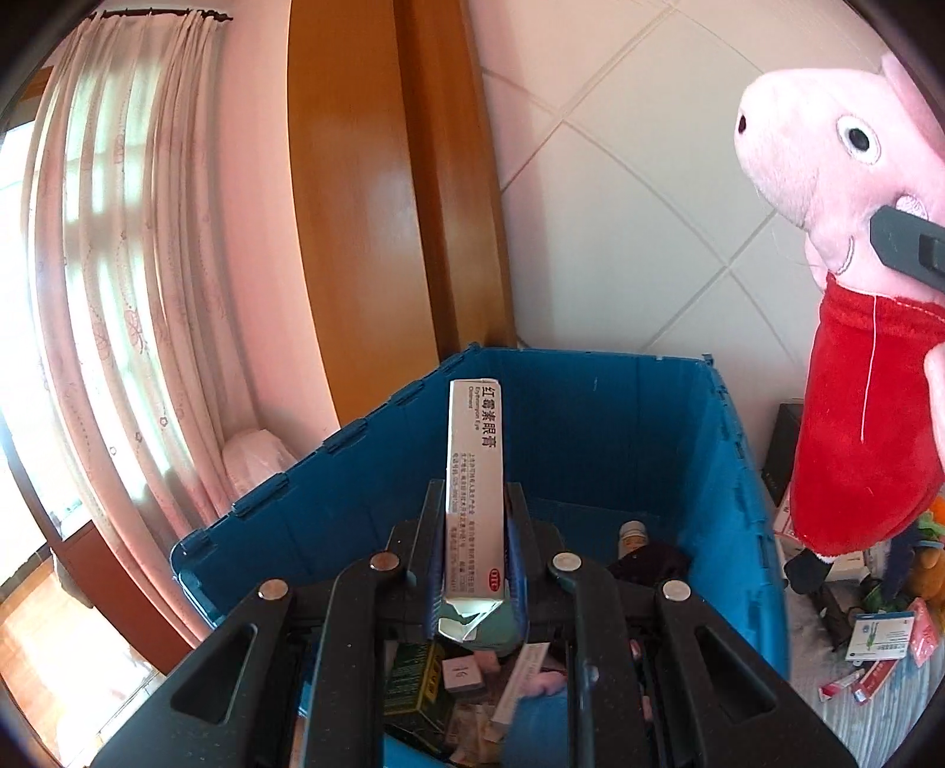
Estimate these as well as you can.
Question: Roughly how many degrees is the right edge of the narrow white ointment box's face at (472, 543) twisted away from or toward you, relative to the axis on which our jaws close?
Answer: 3° away from me

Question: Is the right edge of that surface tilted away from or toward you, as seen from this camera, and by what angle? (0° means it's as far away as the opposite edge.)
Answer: 4° away from me

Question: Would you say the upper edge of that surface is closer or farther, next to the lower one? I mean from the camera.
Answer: farther

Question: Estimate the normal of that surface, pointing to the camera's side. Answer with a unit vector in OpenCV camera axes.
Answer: [0.06, -0.58, -0.81]

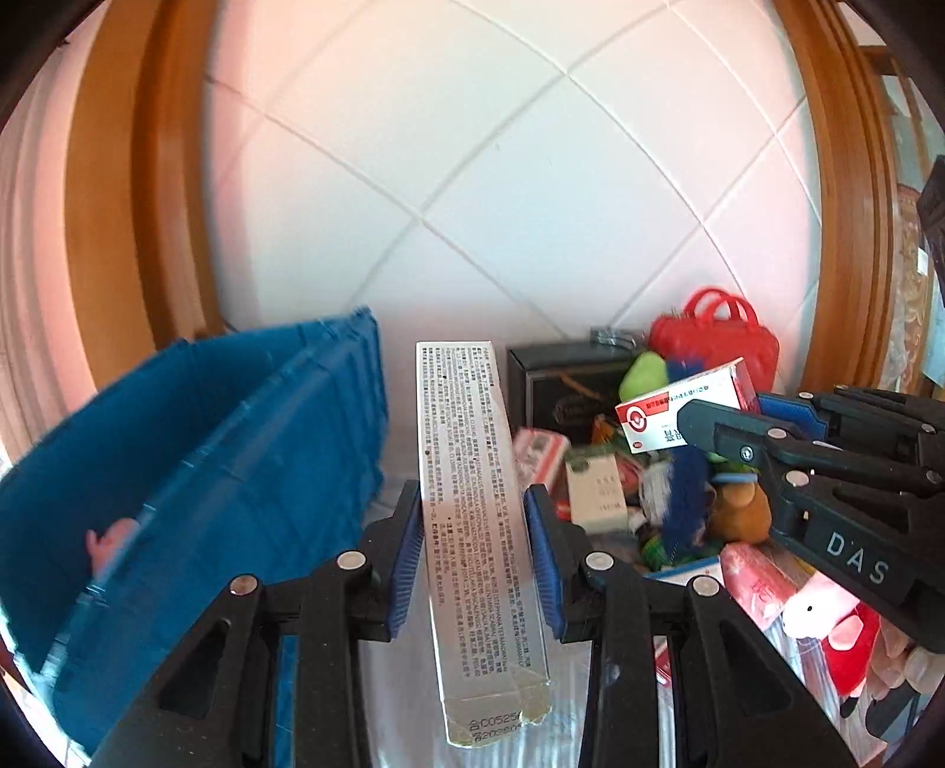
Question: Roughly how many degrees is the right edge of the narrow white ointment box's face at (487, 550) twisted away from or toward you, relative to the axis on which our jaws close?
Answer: 2° away from me

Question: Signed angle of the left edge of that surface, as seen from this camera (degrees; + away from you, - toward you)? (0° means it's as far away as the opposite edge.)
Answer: -5

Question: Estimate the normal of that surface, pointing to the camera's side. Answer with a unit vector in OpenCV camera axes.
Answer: [0.05, -0.68, -0.73]

